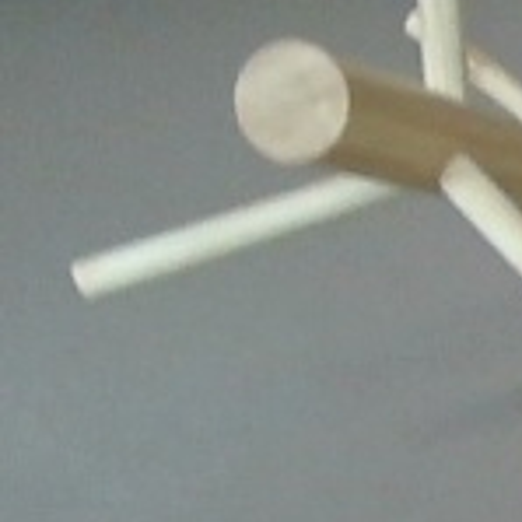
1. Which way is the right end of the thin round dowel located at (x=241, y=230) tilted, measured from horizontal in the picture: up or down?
Up.
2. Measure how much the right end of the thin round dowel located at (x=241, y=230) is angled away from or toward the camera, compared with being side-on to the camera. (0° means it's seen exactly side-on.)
Toward the camera by 17°.
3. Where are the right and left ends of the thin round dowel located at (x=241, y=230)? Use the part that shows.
(x=388, y=179) and (x=79, y=284)
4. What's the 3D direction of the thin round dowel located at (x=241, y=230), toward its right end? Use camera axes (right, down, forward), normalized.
[0.88, -0.38, -0.29]
